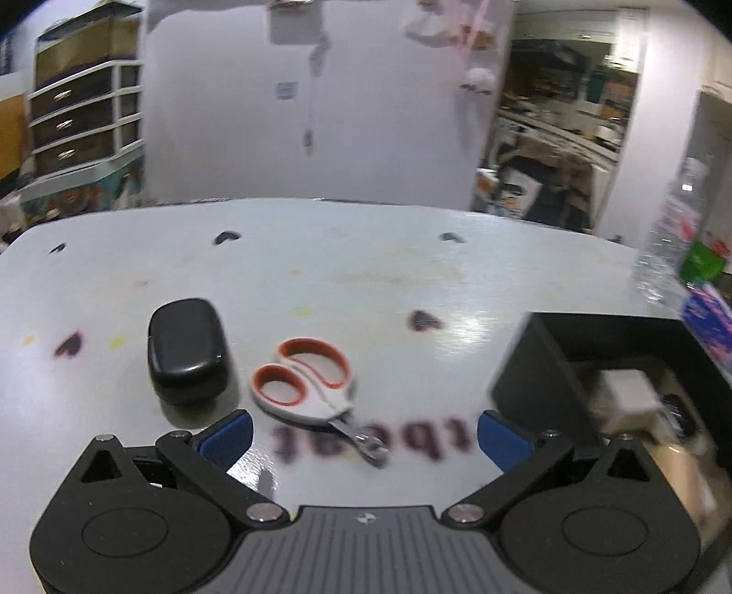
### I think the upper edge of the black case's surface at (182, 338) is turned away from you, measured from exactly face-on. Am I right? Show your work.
Normal (right, down, forward): [0.12, -0.80, -0.59]
Result: Yes

